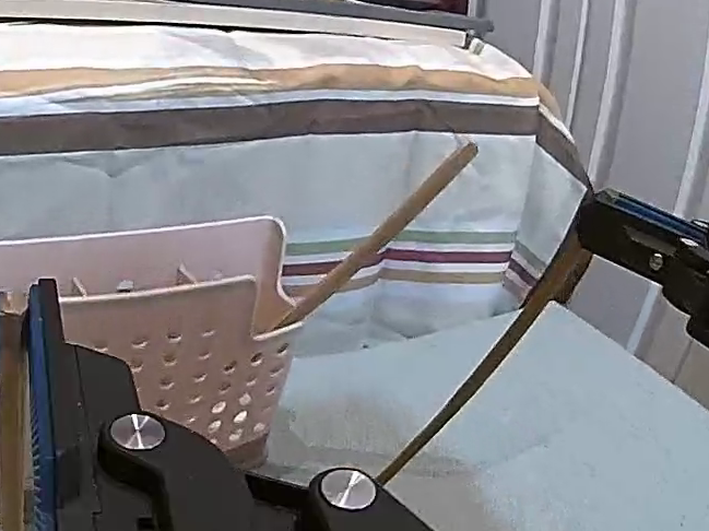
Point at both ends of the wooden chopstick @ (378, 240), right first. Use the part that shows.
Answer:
(474, 142) and (276, 331)
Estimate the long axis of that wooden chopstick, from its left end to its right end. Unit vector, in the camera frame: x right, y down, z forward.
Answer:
(0.74, -0.64, -0.21)
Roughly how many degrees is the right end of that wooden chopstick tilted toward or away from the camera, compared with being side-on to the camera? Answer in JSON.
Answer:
{"direction": "toward", "degrees": 9}
